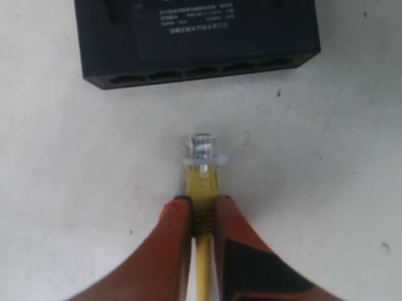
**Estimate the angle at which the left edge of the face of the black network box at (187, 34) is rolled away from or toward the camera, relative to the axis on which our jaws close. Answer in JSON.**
{"direction": "toward", "degrees": 1}

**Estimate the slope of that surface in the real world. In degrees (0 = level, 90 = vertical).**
3°

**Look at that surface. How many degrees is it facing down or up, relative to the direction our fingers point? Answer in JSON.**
{"direction": "up", "degrees": 19}

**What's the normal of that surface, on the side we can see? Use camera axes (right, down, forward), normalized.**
(0.03, 0.08, -1.00)

